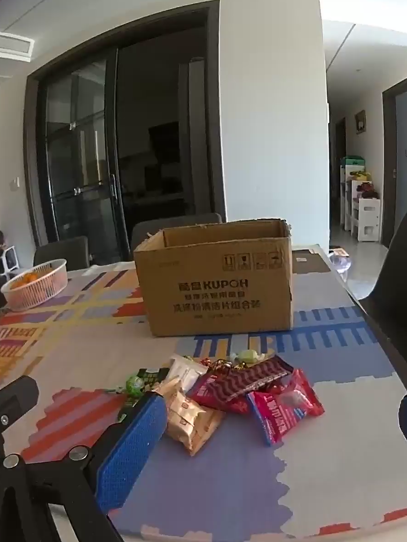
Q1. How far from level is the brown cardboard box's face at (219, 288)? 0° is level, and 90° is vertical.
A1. 88°

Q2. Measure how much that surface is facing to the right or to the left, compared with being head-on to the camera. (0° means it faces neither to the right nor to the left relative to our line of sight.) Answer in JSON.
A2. {"direction": "left", "degrees": 9}

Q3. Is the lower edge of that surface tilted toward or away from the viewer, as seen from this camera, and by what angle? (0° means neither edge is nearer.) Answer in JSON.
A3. {"direction": "away", "degrees": 26}

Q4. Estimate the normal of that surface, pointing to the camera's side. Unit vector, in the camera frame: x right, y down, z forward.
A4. x=-0.20, y=0.38, z=-0.90

